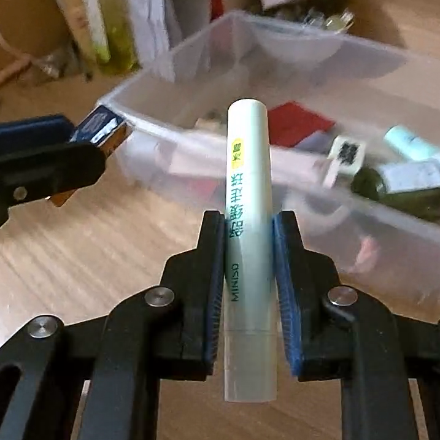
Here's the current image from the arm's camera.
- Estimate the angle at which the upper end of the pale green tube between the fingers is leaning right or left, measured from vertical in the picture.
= 1 deg left
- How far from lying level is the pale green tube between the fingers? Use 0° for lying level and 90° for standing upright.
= 17 deg
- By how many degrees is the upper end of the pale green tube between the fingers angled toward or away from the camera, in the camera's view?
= 18 deg away
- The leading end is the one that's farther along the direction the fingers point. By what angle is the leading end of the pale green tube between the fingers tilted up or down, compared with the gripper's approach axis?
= 42 deg up
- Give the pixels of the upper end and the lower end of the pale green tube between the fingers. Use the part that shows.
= 246,99 and 252,403
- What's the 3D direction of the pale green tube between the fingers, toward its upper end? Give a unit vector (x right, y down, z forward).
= x=0.02, y=-0.94, z=0.34
